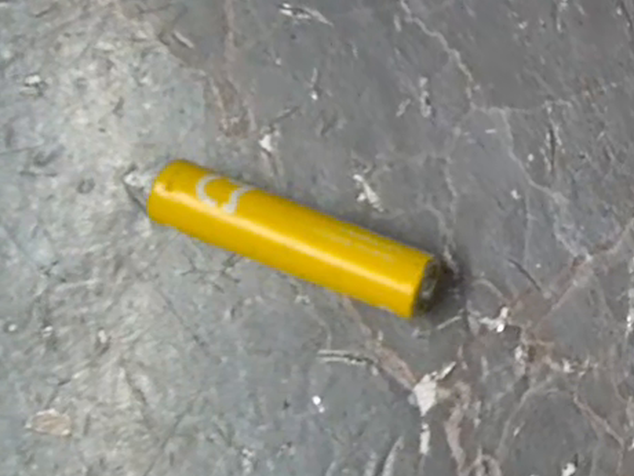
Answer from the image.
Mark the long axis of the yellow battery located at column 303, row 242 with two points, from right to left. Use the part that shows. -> column 436, row 292 and column 151, row 185
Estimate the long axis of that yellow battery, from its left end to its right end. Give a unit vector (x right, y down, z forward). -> [0.87, 0.35, -0.36]
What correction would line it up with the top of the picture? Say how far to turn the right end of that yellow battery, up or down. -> turn it 21° up
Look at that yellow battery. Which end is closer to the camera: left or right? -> right
